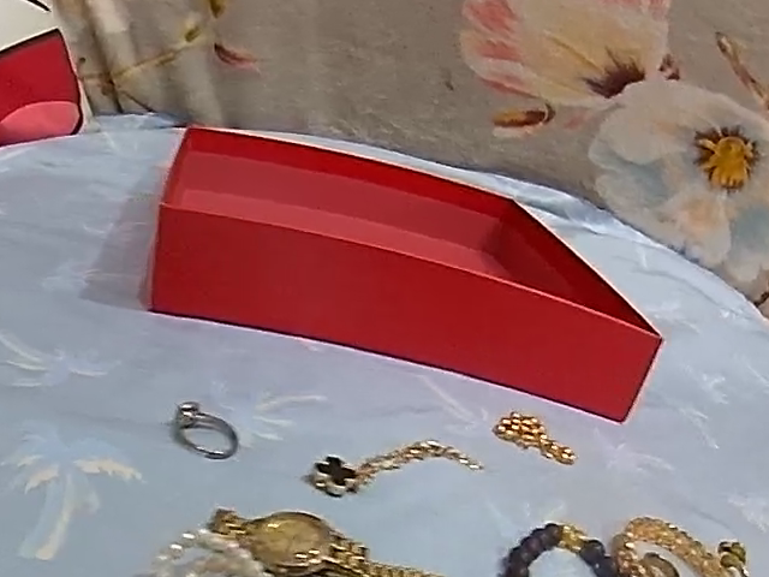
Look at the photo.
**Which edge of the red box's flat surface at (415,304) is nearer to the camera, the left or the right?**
the left edge

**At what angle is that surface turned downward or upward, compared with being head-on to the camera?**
23 degrees downward

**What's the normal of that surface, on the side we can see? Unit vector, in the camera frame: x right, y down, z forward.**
x=0.16, y=0.36, z=-0.92

